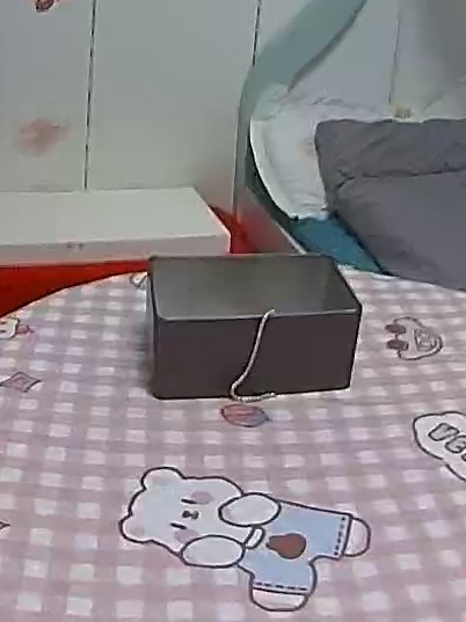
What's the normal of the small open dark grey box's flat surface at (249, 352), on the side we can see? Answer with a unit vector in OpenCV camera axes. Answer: x=0.17, y=0.51, z=-0.85
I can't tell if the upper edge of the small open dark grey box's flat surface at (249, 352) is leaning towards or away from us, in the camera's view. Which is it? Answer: Towards.
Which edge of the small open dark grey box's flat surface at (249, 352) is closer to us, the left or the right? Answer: Left.
